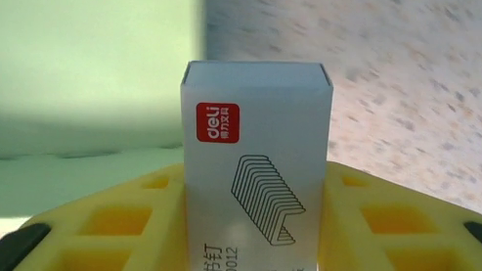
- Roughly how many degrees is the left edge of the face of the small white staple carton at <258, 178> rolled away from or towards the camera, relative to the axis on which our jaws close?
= 0°
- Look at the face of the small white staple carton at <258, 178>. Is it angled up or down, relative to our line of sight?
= Down
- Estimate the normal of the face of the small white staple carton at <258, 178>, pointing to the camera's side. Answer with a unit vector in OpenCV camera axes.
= (-0.02, 0.48, -0.88)
